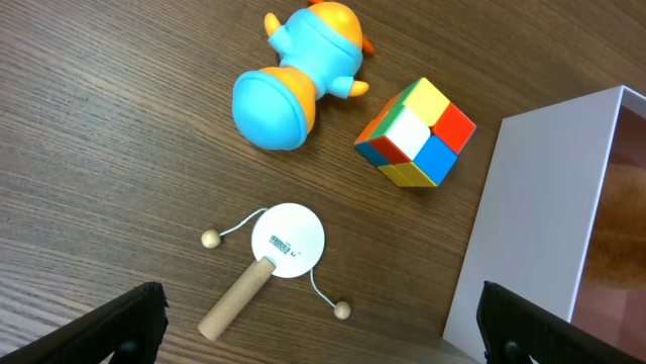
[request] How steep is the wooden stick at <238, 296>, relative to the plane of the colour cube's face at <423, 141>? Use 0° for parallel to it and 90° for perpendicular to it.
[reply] 5 deg.
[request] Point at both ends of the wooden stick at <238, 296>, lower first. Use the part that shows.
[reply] <203, 335> and <269, 261>
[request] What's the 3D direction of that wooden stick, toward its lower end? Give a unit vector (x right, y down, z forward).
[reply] (-0.64, 0.70, -0.30)
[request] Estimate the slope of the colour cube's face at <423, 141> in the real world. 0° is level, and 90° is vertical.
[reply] 0 deg.
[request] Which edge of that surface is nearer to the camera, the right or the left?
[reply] Left.
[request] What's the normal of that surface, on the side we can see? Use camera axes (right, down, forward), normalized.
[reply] (0.26, -0.04, -0.96)
